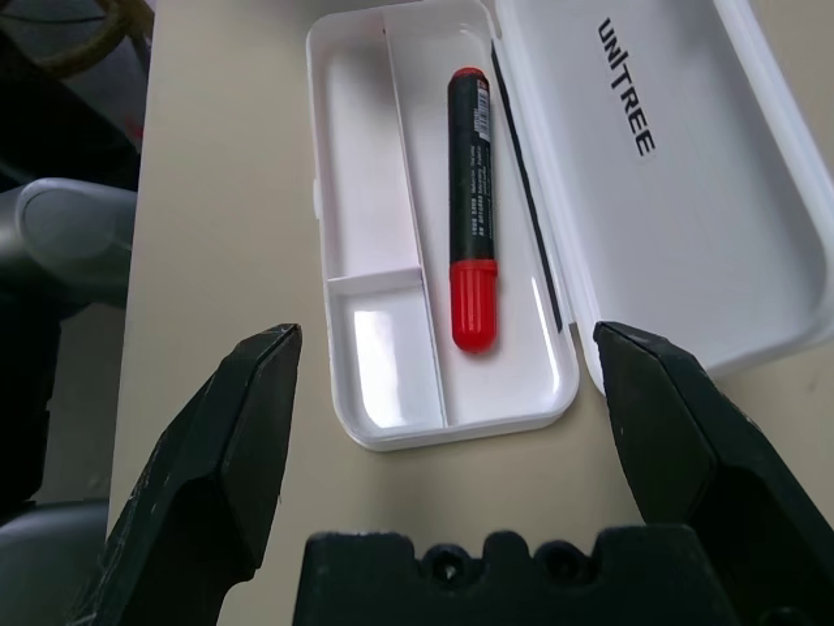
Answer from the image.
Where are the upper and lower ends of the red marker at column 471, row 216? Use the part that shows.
column 468, row 68 and column 474, row 352

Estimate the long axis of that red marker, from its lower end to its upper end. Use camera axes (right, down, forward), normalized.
[0.02, -0.95, 0.31]

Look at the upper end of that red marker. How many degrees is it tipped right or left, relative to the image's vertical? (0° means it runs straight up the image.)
Left by 1 degree

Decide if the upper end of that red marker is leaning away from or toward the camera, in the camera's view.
Away

